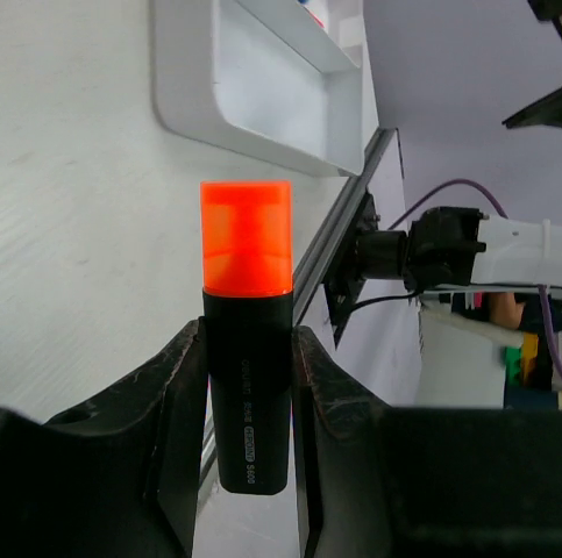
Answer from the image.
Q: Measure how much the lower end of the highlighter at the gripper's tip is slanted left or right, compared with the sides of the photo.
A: 1° right
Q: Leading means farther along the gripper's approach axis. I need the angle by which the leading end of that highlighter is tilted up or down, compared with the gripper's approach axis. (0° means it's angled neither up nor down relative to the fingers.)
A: 54° up
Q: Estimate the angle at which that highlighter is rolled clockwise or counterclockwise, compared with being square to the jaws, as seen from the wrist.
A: 0°
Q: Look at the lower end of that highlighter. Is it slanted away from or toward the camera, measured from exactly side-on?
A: Away
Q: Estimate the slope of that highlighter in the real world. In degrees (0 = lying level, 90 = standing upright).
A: 4°
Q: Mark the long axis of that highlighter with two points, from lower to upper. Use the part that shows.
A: column 253, row 495 and column 247, row 182
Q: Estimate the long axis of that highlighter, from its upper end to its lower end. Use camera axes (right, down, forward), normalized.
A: (0.00, 0.97, 0.24)
